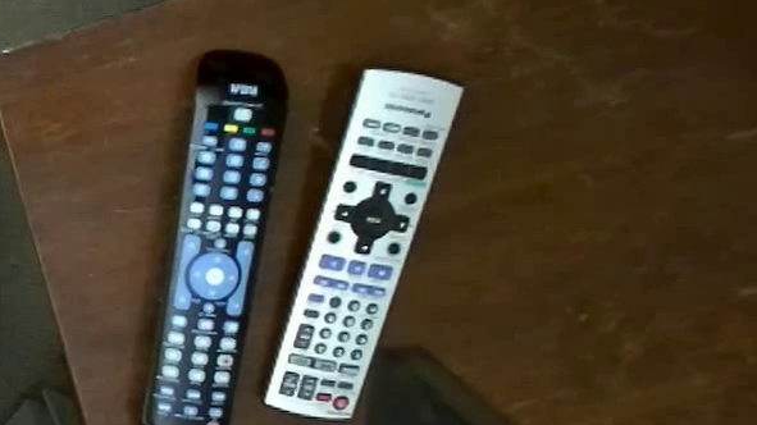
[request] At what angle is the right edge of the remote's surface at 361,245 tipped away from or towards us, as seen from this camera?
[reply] Away by 19 degrees.
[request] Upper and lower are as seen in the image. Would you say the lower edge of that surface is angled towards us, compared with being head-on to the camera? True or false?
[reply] False.
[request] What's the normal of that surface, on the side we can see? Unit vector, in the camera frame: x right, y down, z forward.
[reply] [0.33, 0.21, -0.92]
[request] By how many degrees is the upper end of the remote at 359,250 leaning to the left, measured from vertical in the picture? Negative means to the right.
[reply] -17
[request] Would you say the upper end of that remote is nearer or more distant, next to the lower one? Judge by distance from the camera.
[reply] Nearer.
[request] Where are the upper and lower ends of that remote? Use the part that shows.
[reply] 414,74 and 306,418
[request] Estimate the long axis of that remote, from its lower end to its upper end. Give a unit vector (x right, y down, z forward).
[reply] [0.26, -0.96, -0.12]
